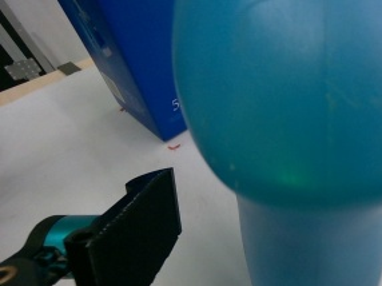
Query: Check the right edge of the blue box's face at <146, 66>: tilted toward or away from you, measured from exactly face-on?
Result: Away from me
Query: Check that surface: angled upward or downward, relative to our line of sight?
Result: Downward
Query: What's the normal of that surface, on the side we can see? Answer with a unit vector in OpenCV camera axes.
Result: x=0.50, y=0.42, z=-0.76
